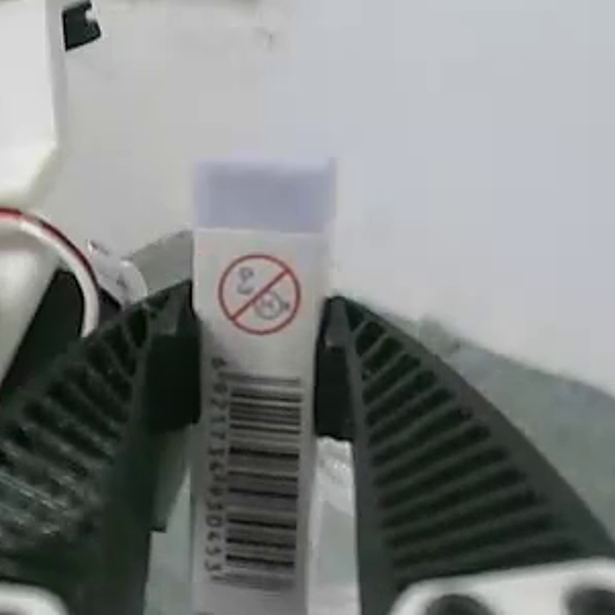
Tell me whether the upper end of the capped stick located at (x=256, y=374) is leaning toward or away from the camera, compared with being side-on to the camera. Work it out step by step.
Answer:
Ends: upper (x=261, y=164); lower (x=250, y=614)
Axis, lower to upper (right, down, forward): x=0.03, y=-0.95, z=-0.30
Result: Toward.
